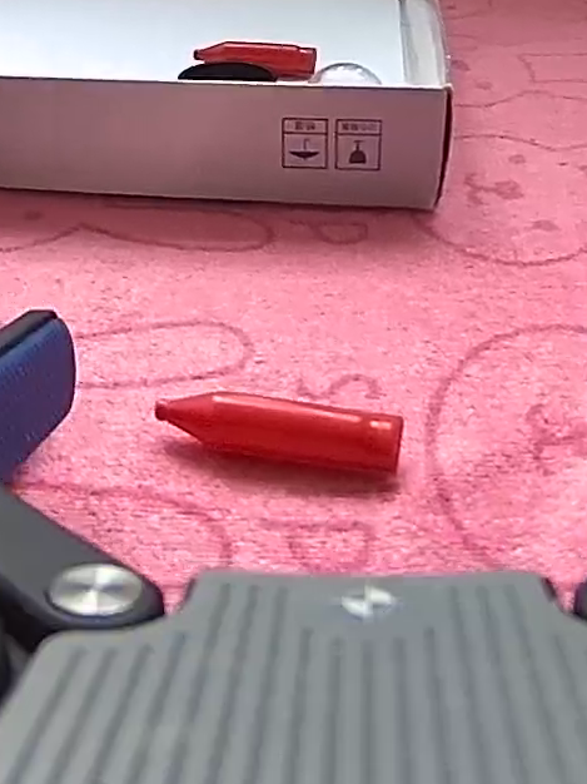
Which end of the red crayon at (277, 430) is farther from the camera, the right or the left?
left

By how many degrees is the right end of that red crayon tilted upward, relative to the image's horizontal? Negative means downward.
-9

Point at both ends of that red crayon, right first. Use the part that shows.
(400, 449) and (155, 408)

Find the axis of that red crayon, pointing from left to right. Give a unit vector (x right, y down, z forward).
(0.97, 0.15, -0.16)

